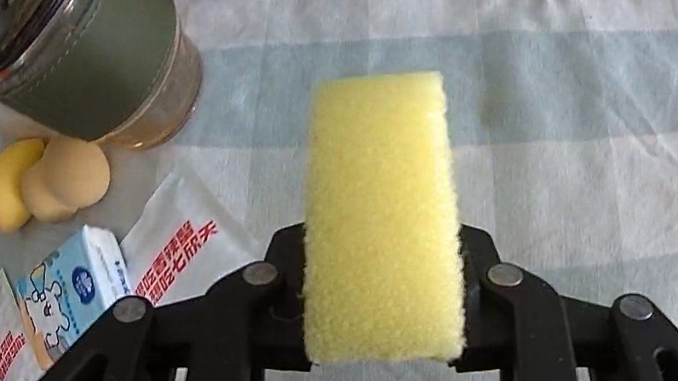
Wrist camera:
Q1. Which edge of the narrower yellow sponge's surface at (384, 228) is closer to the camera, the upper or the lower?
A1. the lower edge

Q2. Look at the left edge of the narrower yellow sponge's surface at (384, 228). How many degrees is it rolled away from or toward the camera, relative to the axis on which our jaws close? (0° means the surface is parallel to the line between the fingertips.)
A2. away from the camera by 3°

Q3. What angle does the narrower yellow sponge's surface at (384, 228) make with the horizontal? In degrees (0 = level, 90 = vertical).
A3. 12°

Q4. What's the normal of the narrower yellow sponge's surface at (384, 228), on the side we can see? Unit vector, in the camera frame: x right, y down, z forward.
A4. x=-0.13, y=-0.35, z=-0.93

